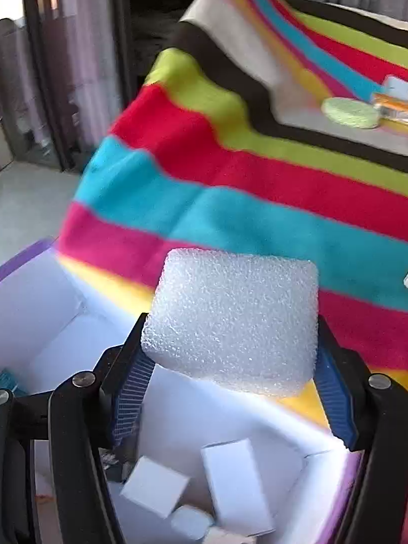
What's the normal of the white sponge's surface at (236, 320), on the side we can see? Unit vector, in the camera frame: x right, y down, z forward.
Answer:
[-0.12, -0.53, -0.84]
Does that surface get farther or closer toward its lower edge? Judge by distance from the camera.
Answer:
closer
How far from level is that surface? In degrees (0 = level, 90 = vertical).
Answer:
8°
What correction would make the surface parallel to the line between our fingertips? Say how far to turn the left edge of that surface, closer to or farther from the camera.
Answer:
turn it closer to the camera by 3°
